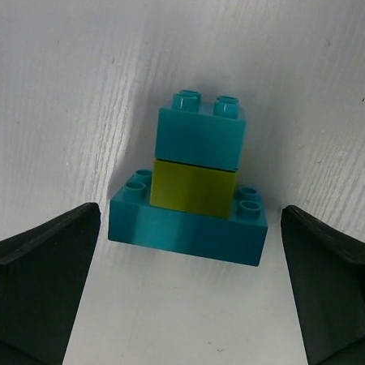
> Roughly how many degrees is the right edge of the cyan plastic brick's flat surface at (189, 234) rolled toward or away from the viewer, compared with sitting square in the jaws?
Toward the viewer by 4 degrees.
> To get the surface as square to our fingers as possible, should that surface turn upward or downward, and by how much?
Turn it downward by 32 degrees.
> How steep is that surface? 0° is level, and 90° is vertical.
1 degree.
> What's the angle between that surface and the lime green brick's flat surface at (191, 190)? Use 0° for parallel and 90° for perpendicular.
0 degrees.
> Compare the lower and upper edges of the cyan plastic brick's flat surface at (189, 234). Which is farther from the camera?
The lower edge.
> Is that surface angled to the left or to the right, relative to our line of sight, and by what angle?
To the left by 7 degrees.
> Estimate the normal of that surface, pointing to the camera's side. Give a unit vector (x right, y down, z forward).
(-0.13, 0.34, -0.93)
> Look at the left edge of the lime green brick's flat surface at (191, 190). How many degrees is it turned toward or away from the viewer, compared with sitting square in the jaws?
Away from the viewer by 4 degrees.
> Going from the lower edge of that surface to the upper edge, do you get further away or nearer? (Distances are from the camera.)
Nearer.
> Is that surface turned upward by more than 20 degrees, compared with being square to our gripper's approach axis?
Yes.
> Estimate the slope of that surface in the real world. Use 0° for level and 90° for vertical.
1 degree.
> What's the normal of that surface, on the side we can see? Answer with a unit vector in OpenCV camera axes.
(-0.13, 0.35, -0.93)
